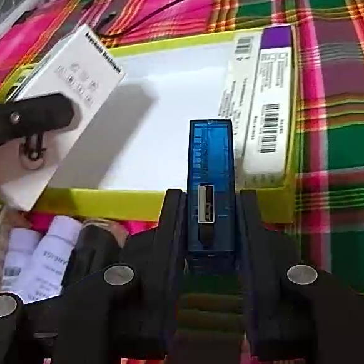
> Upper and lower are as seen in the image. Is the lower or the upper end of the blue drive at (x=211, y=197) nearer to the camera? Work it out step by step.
Ends: upper (x=215, y=120); lower (x=207, y=273)
Axis, lower to upper (right, down, forward): [0.10, -0.79, 0.60]
Result: Lower.
